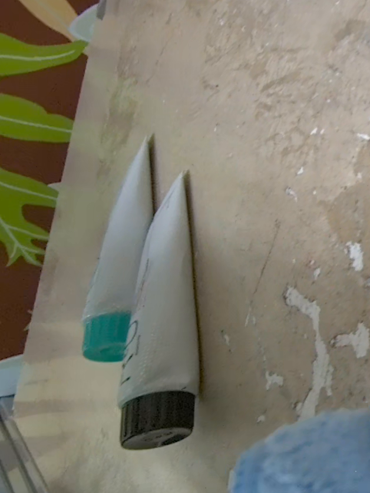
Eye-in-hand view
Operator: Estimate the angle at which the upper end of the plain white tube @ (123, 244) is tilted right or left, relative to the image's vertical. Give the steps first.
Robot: Ends: upper (148, 134); lower (97, 361)
Result: 13° right
